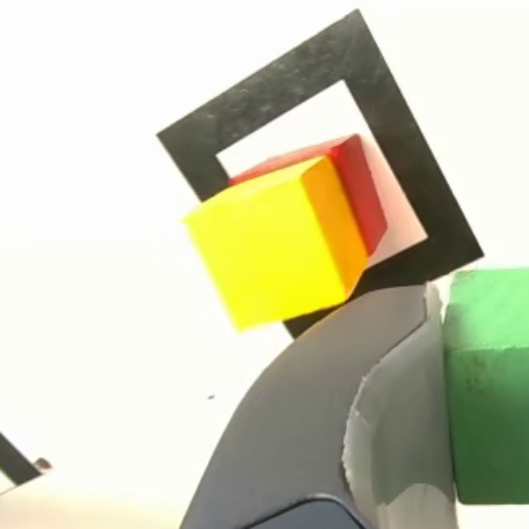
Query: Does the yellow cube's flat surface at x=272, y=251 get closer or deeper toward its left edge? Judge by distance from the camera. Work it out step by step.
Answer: Normal (right, down, forward): [-0.28, 0.31, -0.91]
Result: Deeper
